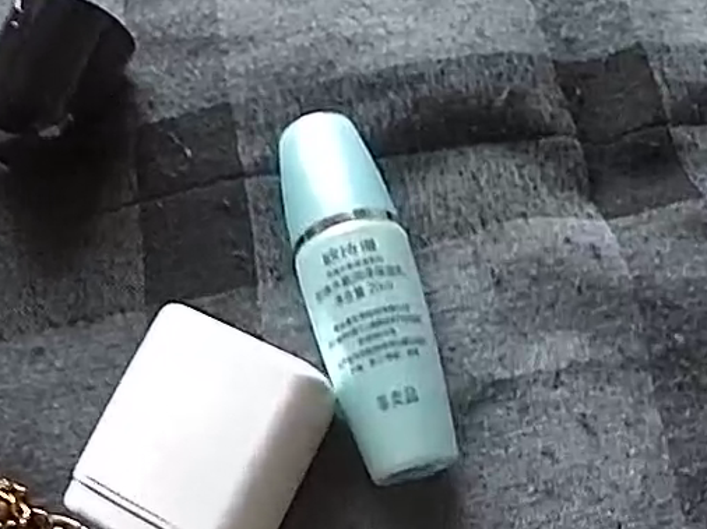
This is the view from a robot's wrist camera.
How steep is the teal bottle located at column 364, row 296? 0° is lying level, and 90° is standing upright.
2 degrees
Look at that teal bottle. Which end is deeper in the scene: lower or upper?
the upper end
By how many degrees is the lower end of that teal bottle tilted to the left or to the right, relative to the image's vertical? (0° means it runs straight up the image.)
17 degrees to the right
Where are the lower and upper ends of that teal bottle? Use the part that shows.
column 421, row 479 and column 307, row 114
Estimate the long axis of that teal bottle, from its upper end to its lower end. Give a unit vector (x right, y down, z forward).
(0.27, 0.87, -0.40)
